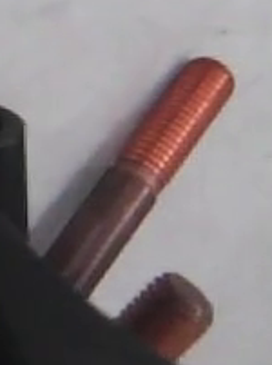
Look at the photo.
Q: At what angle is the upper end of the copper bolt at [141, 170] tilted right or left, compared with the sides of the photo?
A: Right by 35 deg.
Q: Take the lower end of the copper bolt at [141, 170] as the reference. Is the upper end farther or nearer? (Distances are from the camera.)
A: Farther.
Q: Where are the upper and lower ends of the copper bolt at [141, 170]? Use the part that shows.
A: [217, 60] and [65, 279]
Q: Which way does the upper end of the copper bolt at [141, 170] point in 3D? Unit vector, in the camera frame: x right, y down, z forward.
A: [0.53, -0.77, 0.35]
